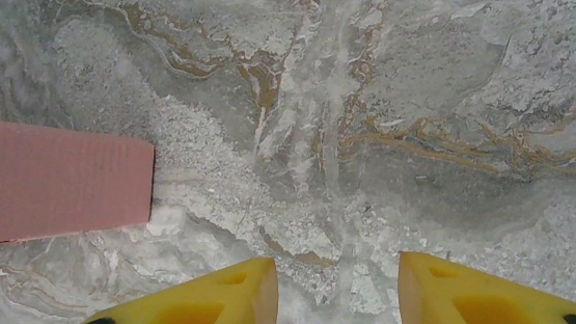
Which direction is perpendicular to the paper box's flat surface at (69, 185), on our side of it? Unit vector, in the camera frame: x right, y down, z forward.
x=0.91, y=0.05, z=-0.40
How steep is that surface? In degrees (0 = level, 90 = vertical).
89°.
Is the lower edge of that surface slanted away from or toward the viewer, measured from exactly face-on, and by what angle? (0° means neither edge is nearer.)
7° away.
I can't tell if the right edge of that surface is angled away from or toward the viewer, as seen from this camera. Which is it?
Away.
